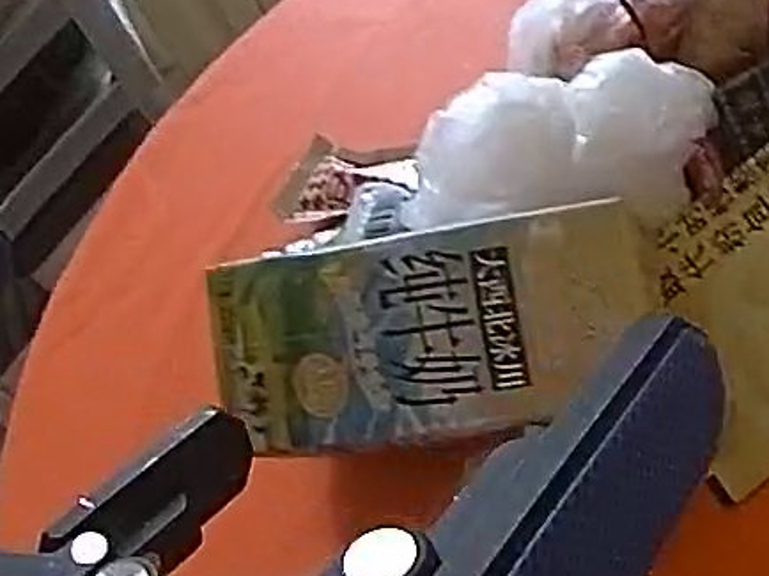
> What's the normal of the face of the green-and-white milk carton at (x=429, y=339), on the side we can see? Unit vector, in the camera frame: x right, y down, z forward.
(-0.38, -0.07, -0.92)
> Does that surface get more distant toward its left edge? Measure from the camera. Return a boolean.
true
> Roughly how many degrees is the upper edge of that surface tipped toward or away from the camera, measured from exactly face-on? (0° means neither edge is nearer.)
away by 1°
